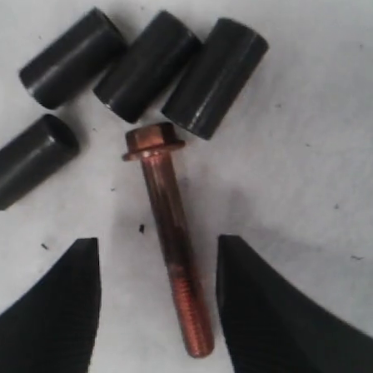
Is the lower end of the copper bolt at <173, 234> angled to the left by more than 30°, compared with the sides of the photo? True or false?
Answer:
false
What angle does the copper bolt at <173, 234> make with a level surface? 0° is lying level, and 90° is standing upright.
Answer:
3°
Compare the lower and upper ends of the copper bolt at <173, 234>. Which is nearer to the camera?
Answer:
the upper end
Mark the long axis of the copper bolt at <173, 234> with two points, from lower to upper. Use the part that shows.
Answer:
<202, 357> and <148, 126>
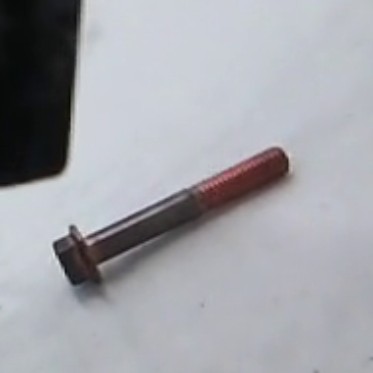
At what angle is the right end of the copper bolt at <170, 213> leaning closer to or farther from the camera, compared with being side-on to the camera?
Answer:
farther from the camera by 10°
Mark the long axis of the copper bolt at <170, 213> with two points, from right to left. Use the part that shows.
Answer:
<288, 157> and <61, 265>
